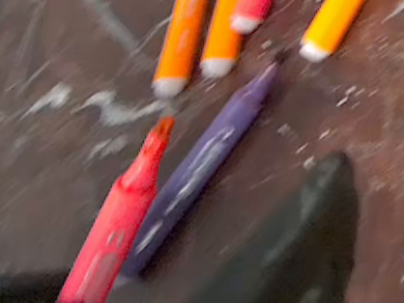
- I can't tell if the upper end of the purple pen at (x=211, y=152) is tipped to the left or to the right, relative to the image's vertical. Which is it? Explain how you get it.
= Ends: upper (x=285, y=51); lower (x=122, y=274)
Result: Right.
